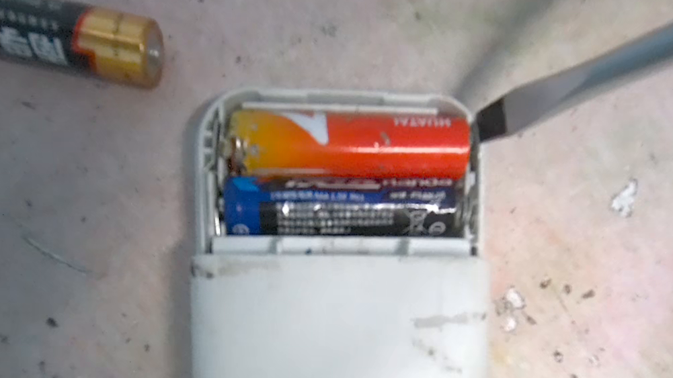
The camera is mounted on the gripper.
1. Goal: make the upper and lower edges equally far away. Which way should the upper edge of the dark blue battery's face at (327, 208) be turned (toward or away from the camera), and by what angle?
turn it away from the camera by 11 degrees
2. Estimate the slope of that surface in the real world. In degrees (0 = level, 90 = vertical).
24 degrees
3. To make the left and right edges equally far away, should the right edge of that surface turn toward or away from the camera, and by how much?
turn it toward the camera by 5 degrees
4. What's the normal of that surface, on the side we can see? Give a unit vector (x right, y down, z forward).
[0.10, 0.16, -0.98]
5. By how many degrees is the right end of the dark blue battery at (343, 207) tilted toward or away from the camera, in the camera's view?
away by 8 degrees
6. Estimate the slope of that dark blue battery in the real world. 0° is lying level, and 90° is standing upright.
5 degrees
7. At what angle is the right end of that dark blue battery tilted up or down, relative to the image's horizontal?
up by 3 degrees
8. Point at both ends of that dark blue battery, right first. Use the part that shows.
(463, 200) and (223, 214)
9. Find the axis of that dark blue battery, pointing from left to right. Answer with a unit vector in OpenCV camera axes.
[0.99, -0.05, 0.12]
